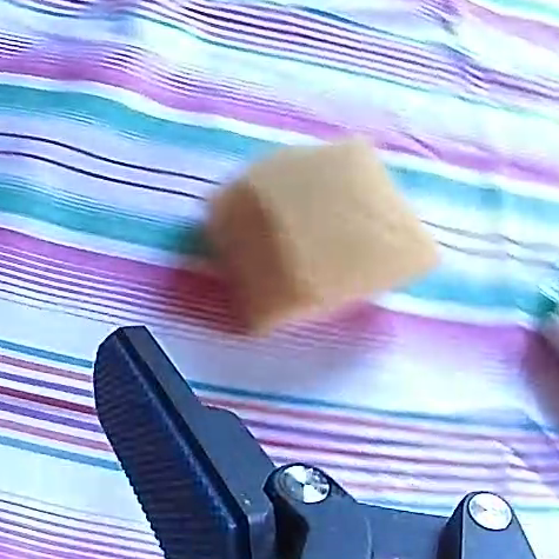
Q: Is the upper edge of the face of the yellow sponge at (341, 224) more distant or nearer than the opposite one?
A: More distant.
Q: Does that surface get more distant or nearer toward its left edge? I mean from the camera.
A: Nearer.
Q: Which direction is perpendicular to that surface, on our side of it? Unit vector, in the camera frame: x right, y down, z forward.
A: (0.42, -0.39, -0.82)
